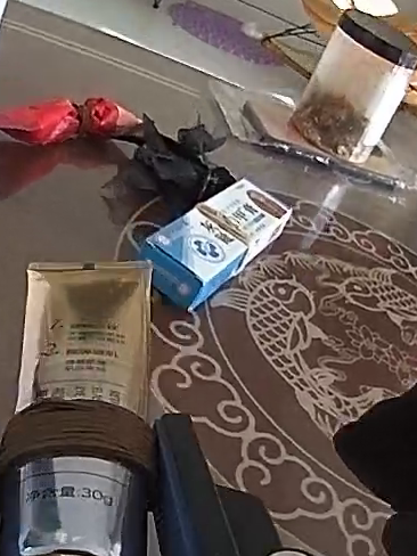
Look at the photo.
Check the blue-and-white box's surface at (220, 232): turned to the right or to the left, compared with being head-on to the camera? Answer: right
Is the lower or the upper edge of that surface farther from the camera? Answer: upper
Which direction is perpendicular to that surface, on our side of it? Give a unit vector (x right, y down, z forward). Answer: (0.44, -0.72, -0.53)
